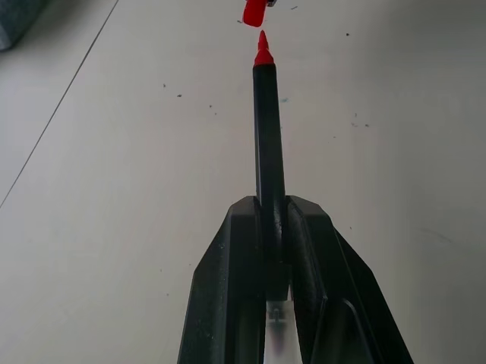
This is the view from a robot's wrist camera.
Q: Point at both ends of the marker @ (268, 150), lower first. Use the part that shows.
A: (275, 262) and (260, 30)
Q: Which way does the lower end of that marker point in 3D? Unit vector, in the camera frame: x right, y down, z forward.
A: [0.03, 0.94, -0.35]
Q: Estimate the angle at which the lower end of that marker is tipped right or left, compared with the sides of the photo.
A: 4° right
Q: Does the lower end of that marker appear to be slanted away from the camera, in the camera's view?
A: no
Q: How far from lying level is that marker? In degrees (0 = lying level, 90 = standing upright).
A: 7°
